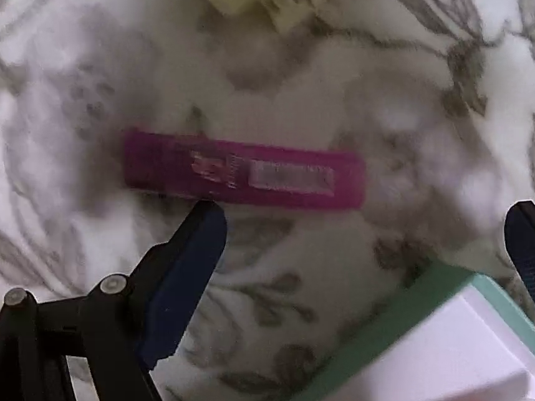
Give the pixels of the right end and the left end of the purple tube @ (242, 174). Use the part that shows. (365, 188) and (121, 155)
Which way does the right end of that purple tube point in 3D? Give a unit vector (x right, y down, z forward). (0.99, 0.10, 0.07)
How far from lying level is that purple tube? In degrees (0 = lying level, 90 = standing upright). 1 degree
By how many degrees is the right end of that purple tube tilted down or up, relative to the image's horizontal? down by 8 degrees
